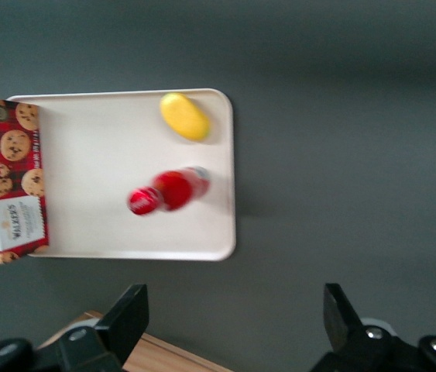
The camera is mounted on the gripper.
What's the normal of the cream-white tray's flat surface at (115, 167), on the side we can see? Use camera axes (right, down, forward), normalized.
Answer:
[-0.19, 0.11, -0.97]
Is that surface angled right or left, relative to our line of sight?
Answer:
Left
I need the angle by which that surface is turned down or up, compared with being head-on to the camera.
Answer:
4° down
